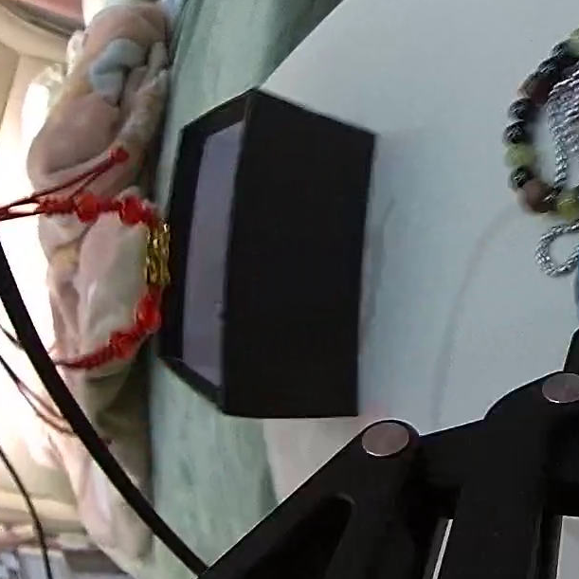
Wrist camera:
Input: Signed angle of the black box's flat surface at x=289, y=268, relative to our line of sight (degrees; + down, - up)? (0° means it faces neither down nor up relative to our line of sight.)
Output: 2
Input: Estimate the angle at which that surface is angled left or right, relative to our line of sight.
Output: right by 27°
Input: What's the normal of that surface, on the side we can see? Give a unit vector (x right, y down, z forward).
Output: (0.45, 0.06, -0.89)
